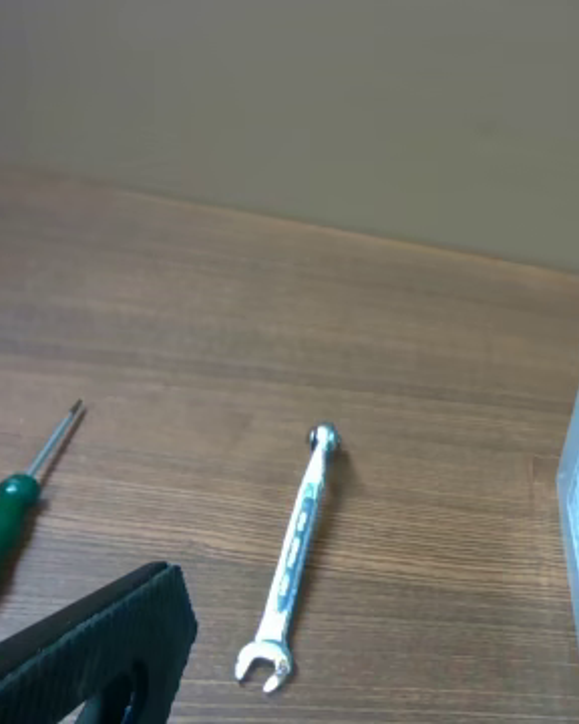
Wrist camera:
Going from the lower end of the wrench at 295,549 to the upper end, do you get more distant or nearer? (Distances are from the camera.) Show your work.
Ends: upper 329,423; lower 256,691
Axis, lower to upper (right, down, forward): (0.23, -0.61, 0.76)
Result: more distant
